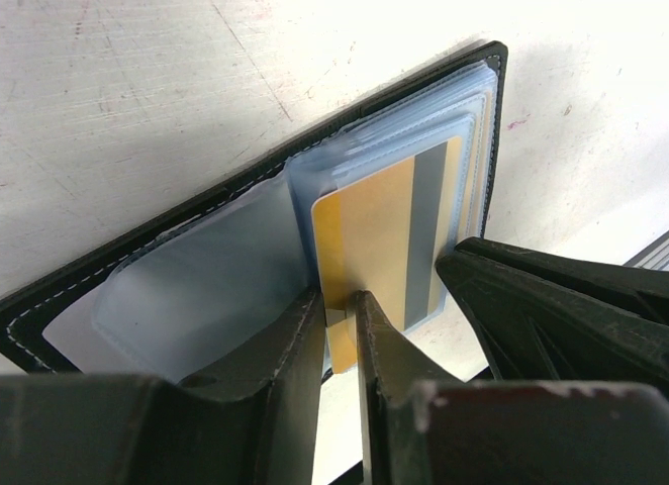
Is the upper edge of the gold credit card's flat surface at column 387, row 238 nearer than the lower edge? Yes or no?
Yes.

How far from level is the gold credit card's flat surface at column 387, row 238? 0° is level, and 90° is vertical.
3°.

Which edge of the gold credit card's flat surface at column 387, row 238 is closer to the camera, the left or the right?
Left.

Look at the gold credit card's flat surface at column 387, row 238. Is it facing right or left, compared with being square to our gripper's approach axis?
Right.

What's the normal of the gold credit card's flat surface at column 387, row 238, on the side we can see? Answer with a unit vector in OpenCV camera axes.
x=0.54, y=0.51, z=-0.67

